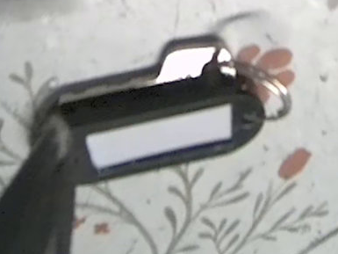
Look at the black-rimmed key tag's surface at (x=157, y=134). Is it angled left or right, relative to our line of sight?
Right
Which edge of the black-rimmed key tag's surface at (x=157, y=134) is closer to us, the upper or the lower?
Upper
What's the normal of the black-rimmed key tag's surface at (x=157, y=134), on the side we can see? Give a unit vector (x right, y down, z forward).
(0.17, 0.78, -0.60)
